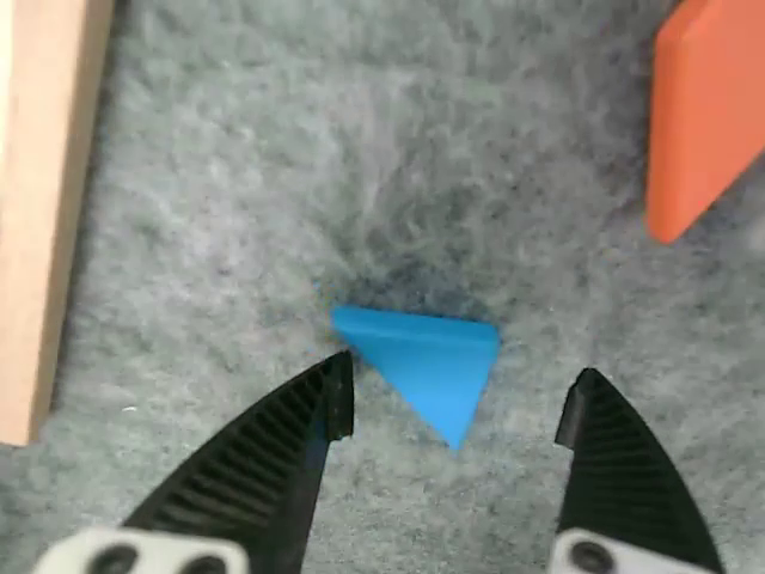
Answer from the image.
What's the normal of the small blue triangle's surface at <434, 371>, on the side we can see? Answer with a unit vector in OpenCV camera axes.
x=-0.08, y=0.60, z=-0.80
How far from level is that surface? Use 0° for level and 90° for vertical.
7 degrees
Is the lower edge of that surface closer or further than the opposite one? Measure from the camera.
further
